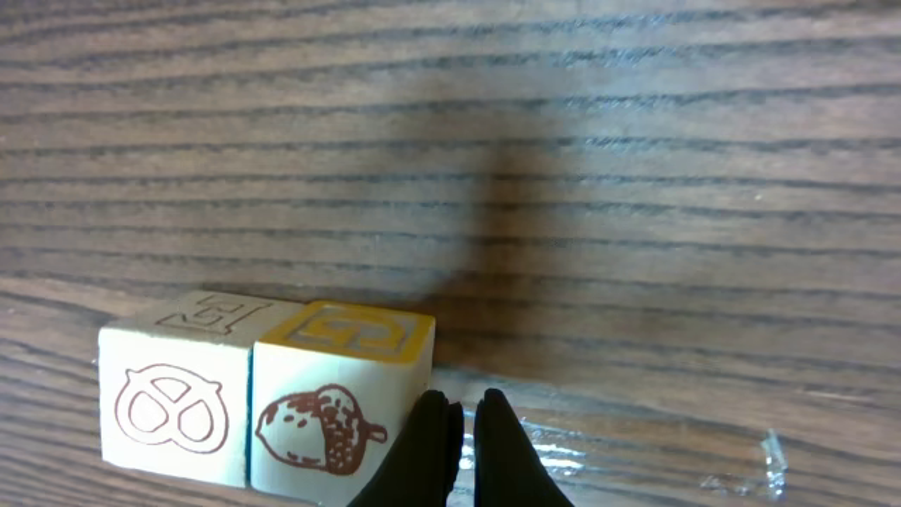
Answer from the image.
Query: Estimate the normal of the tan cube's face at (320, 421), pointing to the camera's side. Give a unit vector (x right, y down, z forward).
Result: [-0.05, 0.07, -1.00]
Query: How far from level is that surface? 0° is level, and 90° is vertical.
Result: 7°.
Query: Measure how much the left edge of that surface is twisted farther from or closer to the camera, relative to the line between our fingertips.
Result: 3° farther from the camera.
